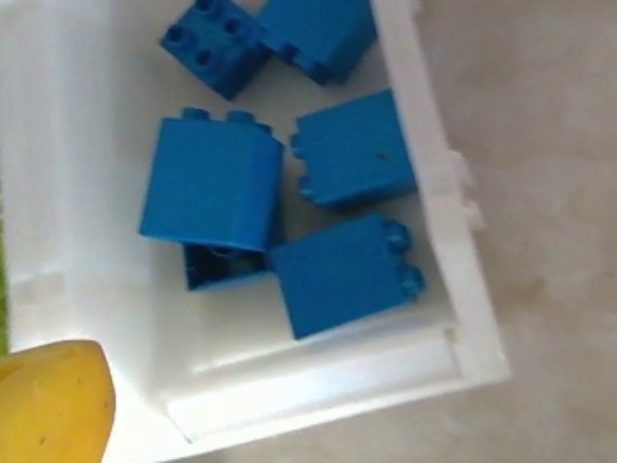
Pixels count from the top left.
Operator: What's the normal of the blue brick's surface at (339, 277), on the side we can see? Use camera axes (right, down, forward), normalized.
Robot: (-0.30, -0.10, -0.95)
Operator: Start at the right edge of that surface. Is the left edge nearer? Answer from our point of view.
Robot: nope
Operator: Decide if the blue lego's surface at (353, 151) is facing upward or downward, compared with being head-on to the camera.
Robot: up
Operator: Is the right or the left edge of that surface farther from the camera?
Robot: left
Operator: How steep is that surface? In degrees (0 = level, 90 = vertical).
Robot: 1 deg
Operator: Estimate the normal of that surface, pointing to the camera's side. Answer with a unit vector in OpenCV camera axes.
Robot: (-0.29, -0.10, -0.95)
